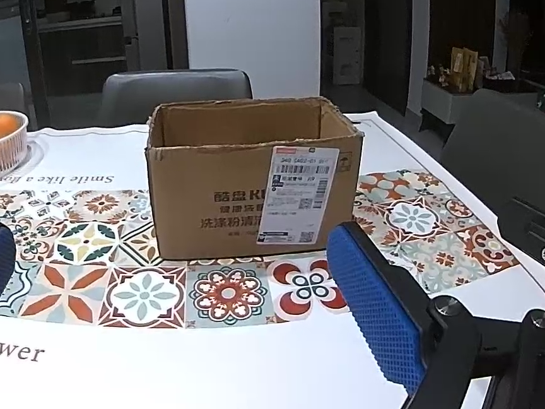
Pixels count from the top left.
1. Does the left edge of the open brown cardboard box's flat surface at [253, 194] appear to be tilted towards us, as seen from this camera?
Yes
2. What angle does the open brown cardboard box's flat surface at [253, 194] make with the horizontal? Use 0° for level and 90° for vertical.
89°
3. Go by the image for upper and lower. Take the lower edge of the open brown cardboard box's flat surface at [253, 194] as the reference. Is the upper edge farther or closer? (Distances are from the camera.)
Closer
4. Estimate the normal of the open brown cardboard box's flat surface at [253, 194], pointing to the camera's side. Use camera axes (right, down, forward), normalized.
[0.18, 0.55, -0.82]
